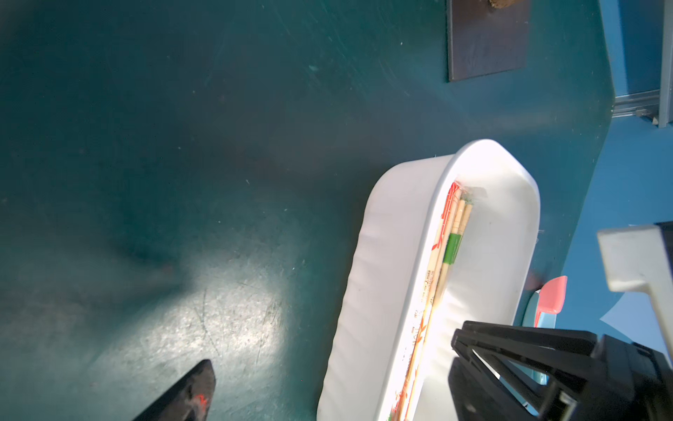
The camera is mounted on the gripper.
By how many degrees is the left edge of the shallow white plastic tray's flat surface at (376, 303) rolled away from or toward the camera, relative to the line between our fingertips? away by 63 degrees
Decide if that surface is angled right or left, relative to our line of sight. left
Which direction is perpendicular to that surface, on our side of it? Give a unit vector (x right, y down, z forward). [-0.88, -0.22, -0.42]
